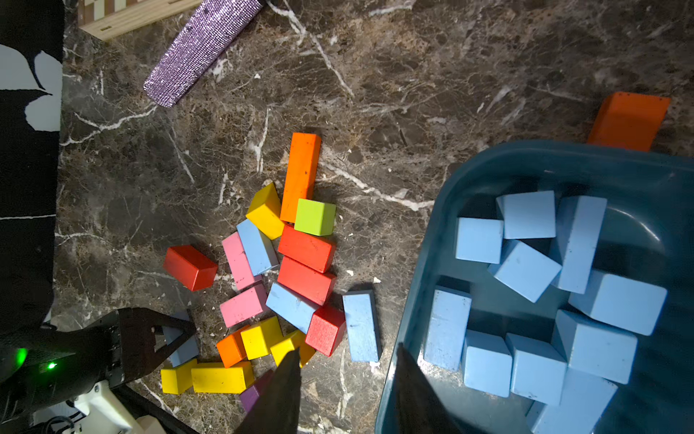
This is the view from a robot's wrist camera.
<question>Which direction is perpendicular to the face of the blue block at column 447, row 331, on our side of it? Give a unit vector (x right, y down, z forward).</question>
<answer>x=-0.32, y=0.01, z=-0.95</answer>
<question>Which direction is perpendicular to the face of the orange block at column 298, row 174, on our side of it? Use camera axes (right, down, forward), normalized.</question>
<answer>x=-0.34, y=-0.02, z=-0.94</answer>
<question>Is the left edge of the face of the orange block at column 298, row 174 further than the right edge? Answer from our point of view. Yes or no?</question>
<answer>Yes.</answer>
